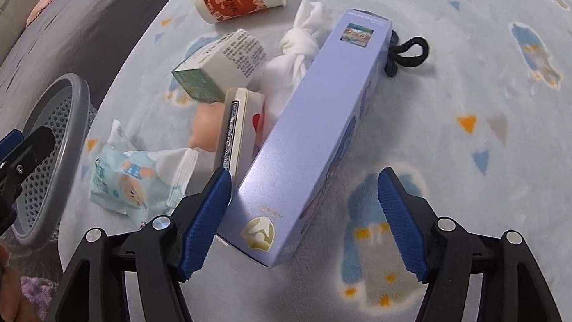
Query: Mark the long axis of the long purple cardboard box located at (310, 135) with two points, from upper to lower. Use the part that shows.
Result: (374, 12) and (244, 255)
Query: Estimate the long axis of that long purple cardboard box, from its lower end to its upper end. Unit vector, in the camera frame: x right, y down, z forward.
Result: (0.48, -0.86, 0.17)
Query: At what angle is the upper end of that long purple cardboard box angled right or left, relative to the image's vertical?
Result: right by 28 degrees
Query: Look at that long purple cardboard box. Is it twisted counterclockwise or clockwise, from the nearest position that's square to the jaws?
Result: clockwise
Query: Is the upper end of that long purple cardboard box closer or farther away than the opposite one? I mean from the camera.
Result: farther away
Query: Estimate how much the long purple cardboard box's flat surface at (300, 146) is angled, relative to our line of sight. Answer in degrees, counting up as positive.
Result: 21
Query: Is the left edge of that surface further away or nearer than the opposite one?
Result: further away
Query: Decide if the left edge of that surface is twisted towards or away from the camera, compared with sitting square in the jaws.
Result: away
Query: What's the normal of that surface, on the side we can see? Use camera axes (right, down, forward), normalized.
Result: (-0.22, -0.31, -0.92)
